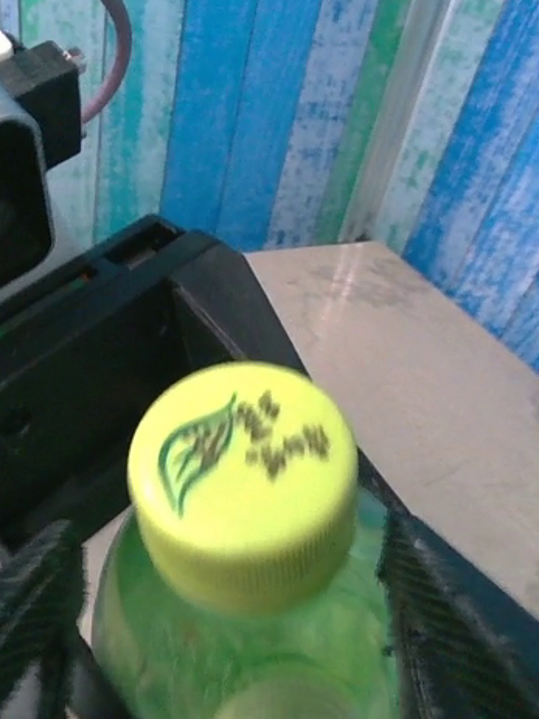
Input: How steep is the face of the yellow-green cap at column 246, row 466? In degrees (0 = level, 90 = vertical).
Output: 17 degrees
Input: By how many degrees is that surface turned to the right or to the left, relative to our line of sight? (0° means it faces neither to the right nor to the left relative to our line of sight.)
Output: 4 degrees left
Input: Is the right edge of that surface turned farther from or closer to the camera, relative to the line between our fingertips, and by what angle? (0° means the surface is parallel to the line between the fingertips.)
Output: 3 degrees closer
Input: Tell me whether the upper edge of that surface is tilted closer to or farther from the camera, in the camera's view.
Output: farther
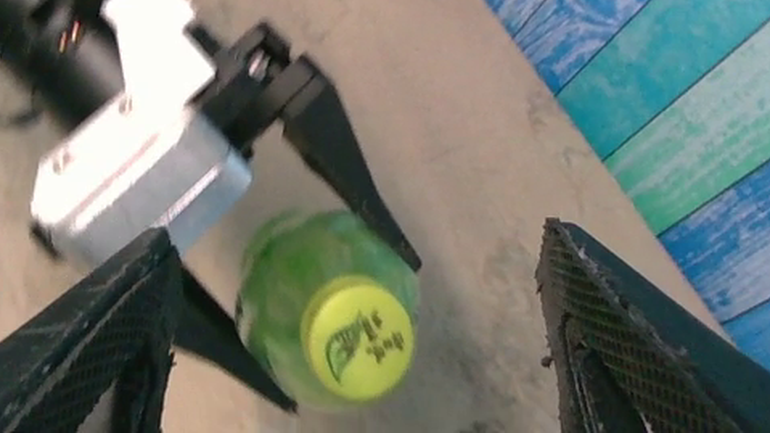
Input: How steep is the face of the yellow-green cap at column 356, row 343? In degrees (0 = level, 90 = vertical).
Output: 34 degrees
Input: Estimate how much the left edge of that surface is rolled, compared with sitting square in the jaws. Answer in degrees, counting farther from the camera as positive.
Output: -12
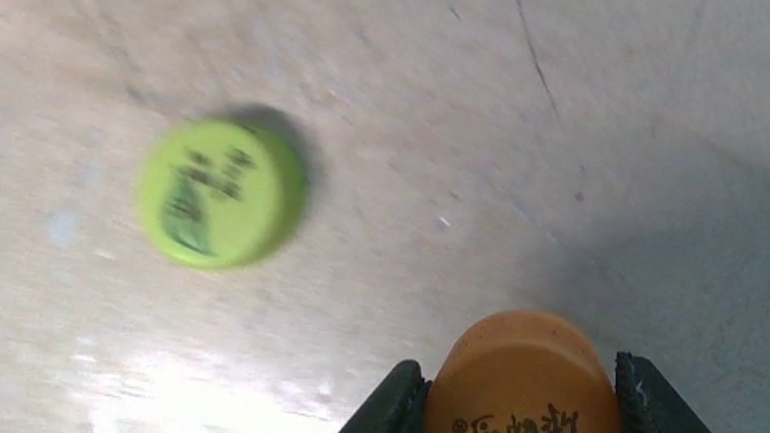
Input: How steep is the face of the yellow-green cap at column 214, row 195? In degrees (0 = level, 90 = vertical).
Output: 1 degree
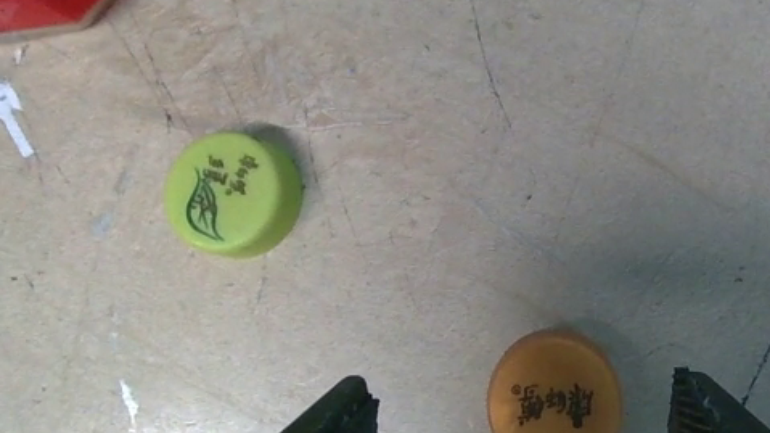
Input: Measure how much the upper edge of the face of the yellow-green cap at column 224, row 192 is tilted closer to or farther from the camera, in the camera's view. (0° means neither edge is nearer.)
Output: 11 degrees farther
